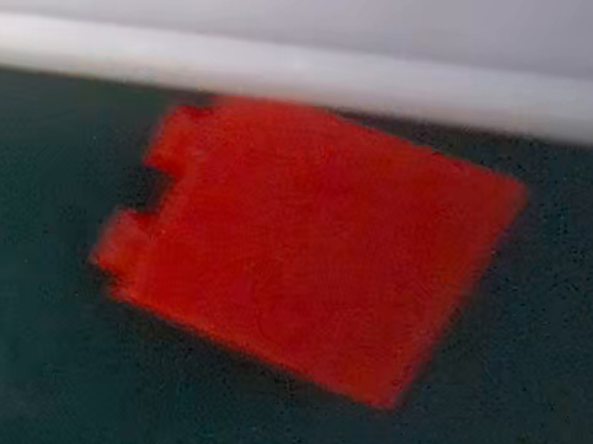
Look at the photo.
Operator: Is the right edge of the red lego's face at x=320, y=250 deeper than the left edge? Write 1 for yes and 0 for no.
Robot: 1
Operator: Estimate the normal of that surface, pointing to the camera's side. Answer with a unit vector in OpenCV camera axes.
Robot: (0.31, -0.06, -0.95)
